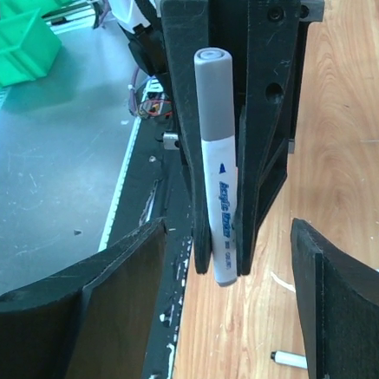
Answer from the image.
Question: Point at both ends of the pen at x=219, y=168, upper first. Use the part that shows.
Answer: x=211, y=47 and x=226, y=286

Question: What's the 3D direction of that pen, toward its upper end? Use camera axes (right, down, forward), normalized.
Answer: [-0.10, -0.77, -0.63]

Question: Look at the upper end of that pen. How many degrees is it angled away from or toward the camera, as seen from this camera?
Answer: 40 deg toward.

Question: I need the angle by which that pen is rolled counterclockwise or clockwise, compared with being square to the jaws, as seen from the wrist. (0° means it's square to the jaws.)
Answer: 1 deg counterclockwise.

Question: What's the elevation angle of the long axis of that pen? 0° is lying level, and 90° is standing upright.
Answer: 65 deg.

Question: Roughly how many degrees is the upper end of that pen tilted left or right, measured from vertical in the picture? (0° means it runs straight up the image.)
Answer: 4 deg left.

